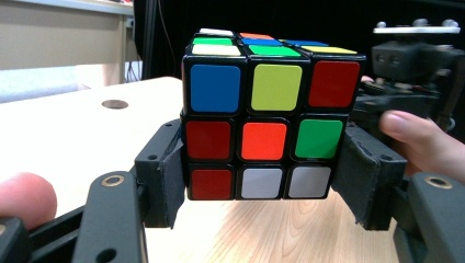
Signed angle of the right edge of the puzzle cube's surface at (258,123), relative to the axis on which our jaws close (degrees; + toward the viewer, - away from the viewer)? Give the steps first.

Normal (right, down, forward): x=0.05, y=0.42, z=-0.91
Line between the fingertips: x=1.00, y=0.00, z=0.00
Result: -3

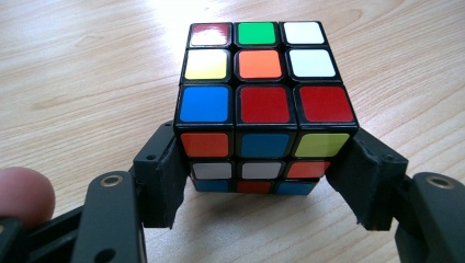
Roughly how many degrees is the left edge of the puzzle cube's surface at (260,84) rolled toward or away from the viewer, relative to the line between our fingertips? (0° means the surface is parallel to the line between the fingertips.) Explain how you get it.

Normal (right, down, forward): x=-0.02, y=-0.52, z=-0.85
Line between the fingertips: x=1.00, y=0.00, z=0.00
Result: 1 deg away from the viewer.

